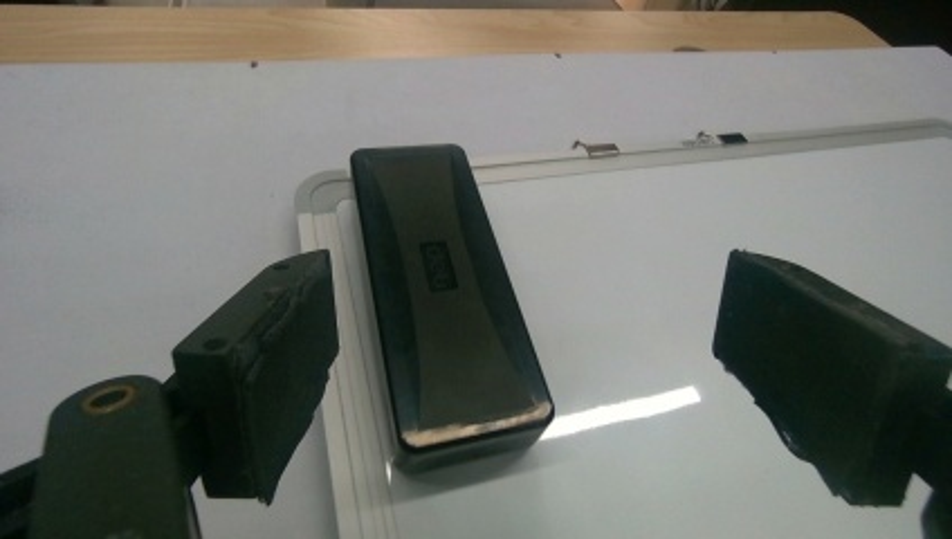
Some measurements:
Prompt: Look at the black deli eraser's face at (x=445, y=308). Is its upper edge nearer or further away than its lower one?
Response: Further away.

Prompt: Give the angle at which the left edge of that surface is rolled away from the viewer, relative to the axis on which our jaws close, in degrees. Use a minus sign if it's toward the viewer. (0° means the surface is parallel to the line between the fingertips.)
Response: -9

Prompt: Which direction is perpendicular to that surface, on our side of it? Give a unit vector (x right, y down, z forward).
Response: [0.15, -0.56, -0.81]

